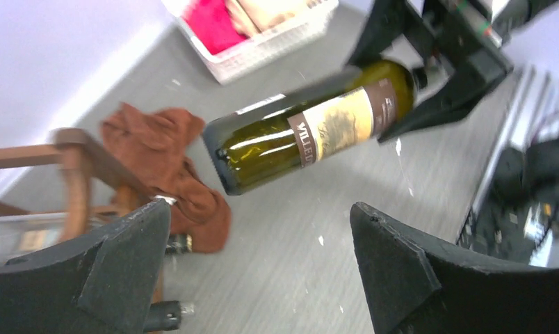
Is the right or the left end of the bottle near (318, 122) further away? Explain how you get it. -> Ends: right (438, 66); left (215, 169)
Axis, left to right (right, down, forward): (0.89, -0.42, 0.17)
Result: the right end
